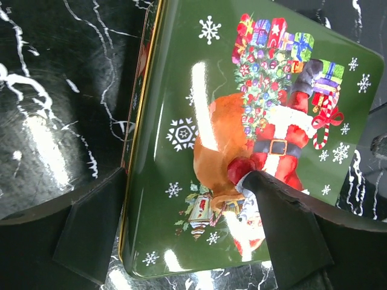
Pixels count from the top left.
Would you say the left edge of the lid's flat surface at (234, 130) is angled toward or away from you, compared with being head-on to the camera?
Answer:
Toward.
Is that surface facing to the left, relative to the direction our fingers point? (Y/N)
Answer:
N
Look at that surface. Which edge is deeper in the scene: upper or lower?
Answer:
Lower.
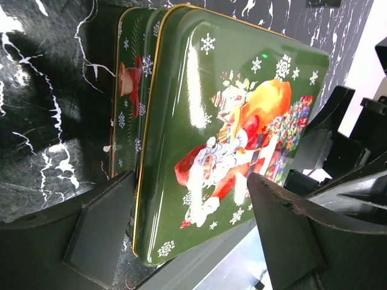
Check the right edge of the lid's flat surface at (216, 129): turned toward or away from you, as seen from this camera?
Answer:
Away.
